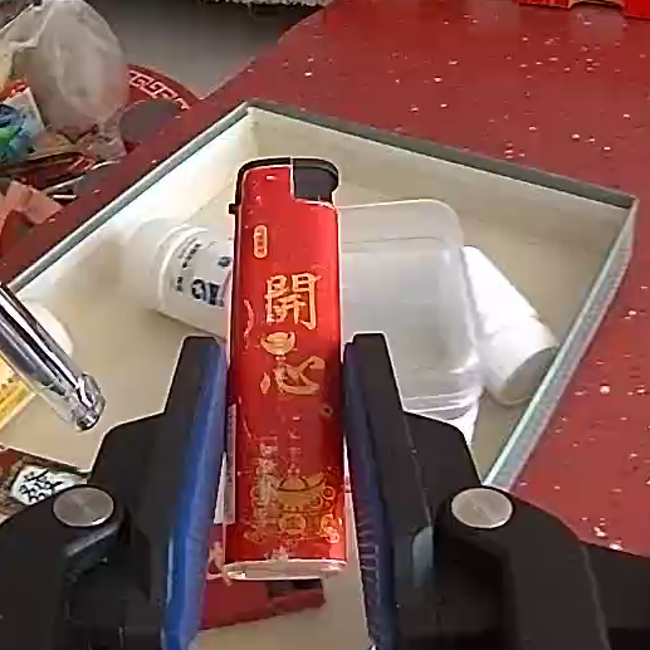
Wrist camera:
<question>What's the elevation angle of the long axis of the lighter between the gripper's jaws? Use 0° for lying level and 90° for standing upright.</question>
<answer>15°</answer>
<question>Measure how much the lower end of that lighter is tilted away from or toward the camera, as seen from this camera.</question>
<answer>toward the camera by 26°</answer>
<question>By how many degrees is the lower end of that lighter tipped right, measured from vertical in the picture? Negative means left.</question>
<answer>1</answer>
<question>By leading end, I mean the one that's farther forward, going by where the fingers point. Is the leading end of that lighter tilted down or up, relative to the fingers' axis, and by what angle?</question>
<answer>up by 35°</answer>
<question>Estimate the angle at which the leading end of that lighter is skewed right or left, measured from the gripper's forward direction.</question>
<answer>left by 1°</answer>
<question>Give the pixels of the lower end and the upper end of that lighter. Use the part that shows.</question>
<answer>column 290, row 580 and column 284, row 157</answer>
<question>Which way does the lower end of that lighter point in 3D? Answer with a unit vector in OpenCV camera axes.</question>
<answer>[0.04, 0.89, -0.46]</answer>
